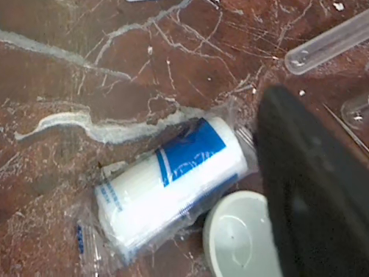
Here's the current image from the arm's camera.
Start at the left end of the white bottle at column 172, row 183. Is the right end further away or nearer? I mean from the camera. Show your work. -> Ends: right column 236, row 134; left column 104, row 235
Axis, left to right (right, down, forward): [0.82, -0.52, 0.24]
Result: further away
